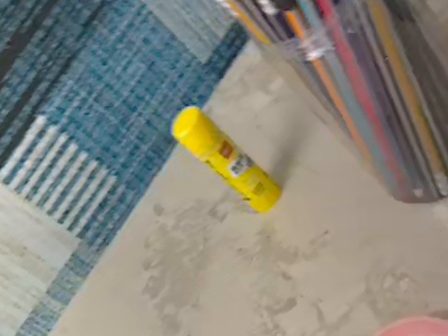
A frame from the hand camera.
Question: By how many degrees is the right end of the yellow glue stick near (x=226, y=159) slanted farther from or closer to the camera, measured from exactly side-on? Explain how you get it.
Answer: Ends: right (x=274, y=204); left (x=177, y=114)
Axis, left to right (right, down, forward): x=0.63, y=0.54, z=0.56
Result: 34 degrees farther

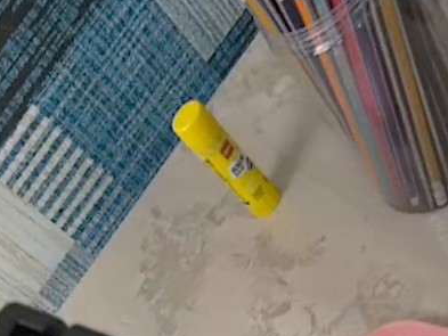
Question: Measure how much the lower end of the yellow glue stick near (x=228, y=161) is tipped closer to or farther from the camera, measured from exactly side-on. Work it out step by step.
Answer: Ends: lower (x=275, y=212); upper (x=180, y=108)
Axis, upper to lower (right, down, forward): x=0.60, y=0.58, z=0.55
Result: 33 degrees farther

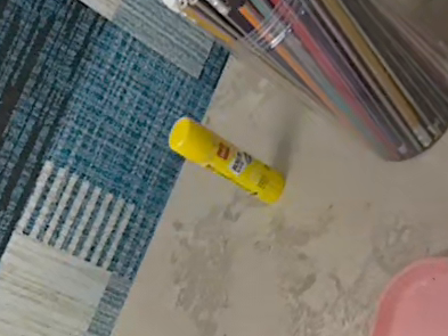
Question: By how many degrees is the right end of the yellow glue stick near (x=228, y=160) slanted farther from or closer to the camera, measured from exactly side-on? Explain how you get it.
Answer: Ends: right (x=282, y=192); left (x=172, y=128)
Axis, left to right (right, down, forward): x=0.77, y=0.41, z=0.50
Result: 30 degrees farther

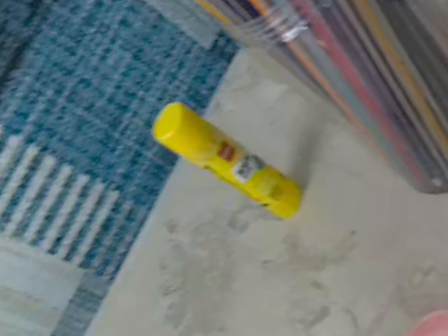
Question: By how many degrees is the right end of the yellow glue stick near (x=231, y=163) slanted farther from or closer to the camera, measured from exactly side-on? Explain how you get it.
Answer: Ends: right (x=299, y=207); left (x=158, y=115)
Axis, left to right (right, down, forward): x=0.75, y=0.46, z=0.48
Result: 29 degrees farther

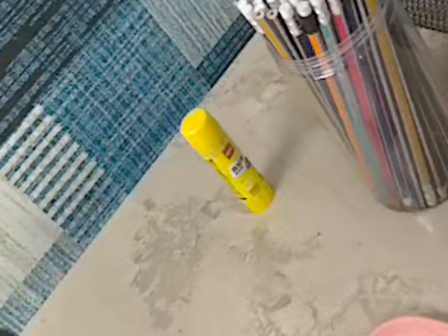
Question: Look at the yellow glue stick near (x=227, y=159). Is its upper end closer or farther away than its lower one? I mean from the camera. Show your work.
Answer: Ends: upper (x=187, y=114); lower (x=267, y=206)
Axis, lower to upper (right, down, forward): x=-0.57, y=-0.60, z=-0.55
Result: Closer

